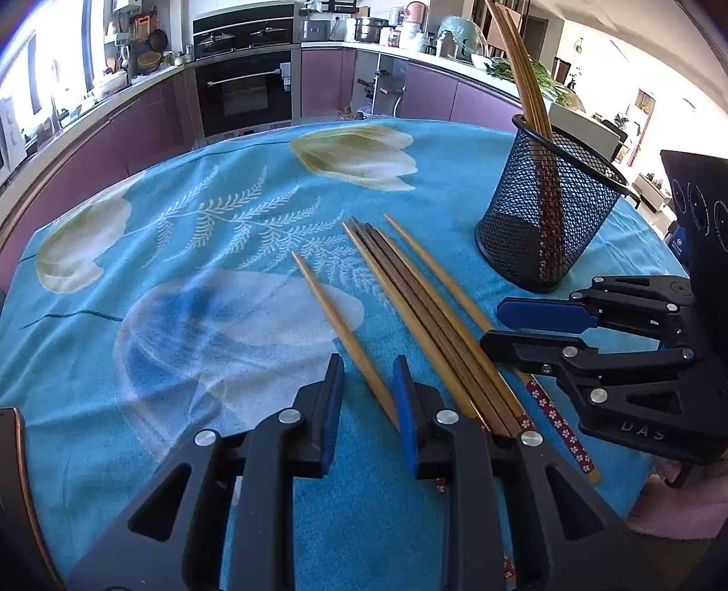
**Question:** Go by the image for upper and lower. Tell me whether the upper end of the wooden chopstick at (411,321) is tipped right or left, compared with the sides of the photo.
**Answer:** Left.

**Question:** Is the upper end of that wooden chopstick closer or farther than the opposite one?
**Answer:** Farther.

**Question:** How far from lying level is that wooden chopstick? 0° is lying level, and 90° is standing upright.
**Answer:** 2°.

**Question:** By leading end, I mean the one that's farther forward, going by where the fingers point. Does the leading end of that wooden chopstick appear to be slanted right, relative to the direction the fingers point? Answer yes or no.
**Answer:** No.

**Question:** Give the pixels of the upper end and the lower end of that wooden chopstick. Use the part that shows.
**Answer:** (343,221) and (477,422)

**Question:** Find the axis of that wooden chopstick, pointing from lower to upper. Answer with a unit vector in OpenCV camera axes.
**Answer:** x=-0.44, y=-0.73, z=0.52

